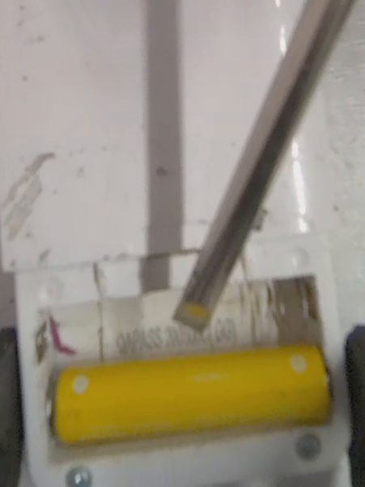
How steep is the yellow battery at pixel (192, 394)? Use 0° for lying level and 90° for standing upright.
1°
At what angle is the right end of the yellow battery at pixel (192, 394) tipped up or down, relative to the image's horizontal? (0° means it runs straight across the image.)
6° up
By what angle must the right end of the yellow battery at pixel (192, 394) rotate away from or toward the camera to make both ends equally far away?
Turn it 2° toward the camera
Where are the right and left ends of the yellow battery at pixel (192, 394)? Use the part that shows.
(329, 379) and (53, 409)
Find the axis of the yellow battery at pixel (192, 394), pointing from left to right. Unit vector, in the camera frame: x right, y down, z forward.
[0.99, -0.09, 0.05]
